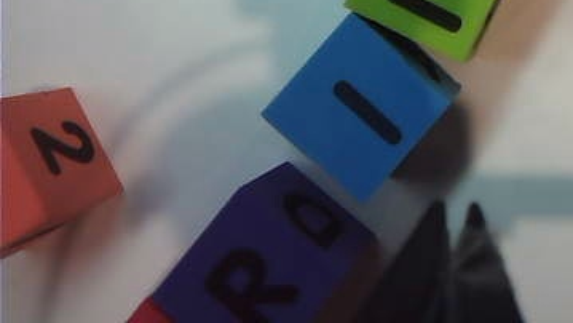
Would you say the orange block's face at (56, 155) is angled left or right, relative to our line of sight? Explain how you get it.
Normal (right, down, forward): [0.80, -0.47, -0.37]
Result: Right

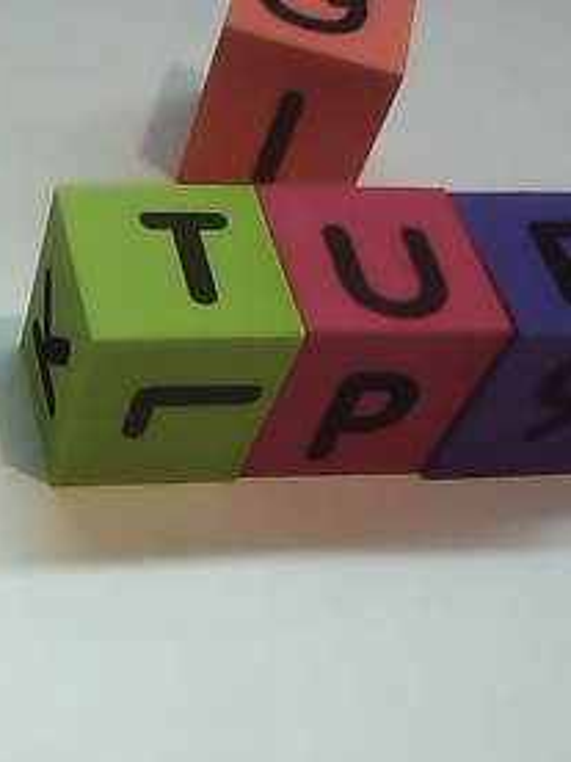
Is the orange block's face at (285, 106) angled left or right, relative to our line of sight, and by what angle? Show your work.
Normal (right, down, forward): [-0.12, 0.65, -0.75]
Result: 8° left

